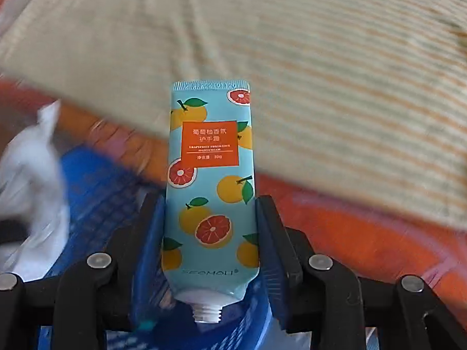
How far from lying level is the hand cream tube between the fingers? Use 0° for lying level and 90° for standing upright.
5 degrees

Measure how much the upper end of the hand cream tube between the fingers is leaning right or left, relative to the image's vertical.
right by 1 degree

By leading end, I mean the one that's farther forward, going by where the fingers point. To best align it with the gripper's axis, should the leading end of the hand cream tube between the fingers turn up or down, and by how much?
turn it down by 44 degrees

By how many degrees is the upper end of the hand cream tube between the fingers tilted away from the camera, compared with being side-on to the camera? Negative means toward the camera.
19

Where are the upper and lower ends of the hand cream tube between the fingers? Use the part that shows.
(212, 79) and (206, 324)

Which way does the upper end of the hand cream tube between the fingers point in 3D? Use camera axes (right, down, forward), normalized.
[-0.01, -0.93, 0.36]

